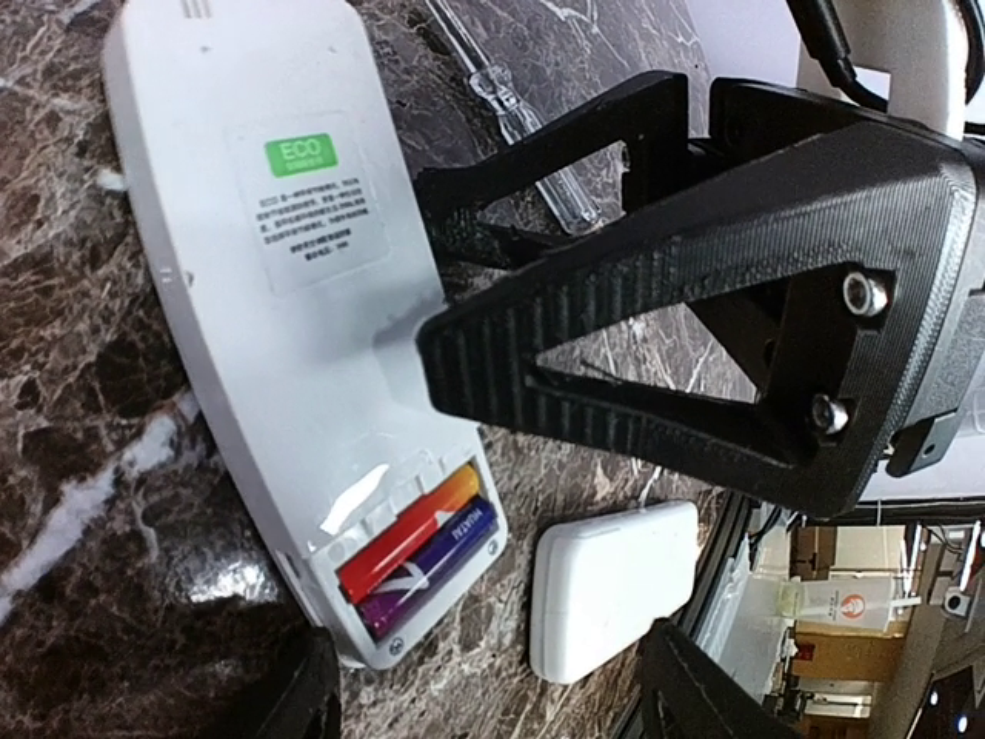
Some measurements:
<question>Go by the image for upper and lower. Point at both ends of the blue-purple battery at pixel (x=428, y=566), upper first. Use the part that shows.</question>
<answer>(x=489, y=503) and (x=365, y=628)</answer>
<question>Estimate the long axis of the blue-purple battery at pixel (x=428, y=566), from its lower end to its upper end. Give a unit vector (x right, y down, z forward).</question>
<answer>(0.54, -0.41, 0.74)</answer>
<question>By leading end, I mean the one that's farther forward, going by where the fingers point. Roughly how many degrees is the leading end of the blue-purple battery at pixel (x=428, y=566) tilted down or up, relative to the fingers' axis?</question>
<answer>5 deg up</answer>
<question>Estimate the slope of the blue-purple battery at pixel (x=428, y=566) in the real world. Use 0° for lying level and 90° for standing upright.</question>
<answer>0 deg</answer>
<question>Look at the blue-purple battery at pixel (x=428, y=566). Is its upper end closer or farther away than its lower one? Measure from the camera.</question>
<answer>Farther away</answer>
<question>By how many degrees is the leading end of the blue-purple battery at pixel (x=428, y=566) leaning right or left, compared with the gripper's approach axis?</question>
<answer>34 deg right</answer>
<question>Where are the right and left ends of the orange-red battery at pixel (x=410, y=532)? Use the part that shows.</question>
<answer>(x=477, y=472) and (x=343, y=591)</answer>
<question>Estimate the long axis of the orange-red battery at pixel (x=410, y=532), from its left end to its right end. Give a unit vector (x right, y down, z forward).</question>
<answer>(0.54, -0.38, 0.75)</answer>
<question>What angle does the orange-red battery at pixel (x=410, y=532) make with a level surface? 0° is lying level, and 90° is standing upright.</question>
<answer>1 deg</answer>
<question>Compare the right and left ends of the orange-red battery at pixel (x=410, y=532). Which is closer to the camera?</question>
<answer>Left</answer>
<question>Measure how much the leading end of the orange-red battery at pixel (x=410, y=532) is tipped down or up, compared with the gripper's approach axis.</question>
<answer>3 deg up</answer>
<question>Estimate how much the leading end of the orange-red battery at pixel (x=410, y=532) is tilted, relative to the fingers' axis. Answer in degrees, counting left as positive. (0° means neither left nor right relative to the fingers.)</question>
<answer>-34</answer>
